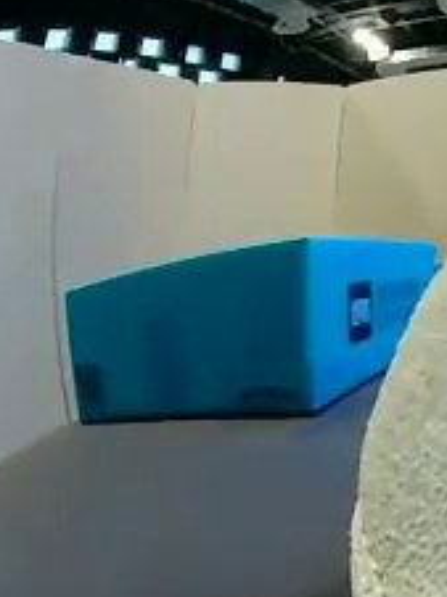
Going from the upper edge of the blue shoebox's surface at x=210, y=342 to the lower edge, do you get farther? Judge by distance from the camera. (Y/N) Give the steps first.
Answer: Normal (right, down, forward): x=-0.58, y=0.12, z=-0.81
Result: Y
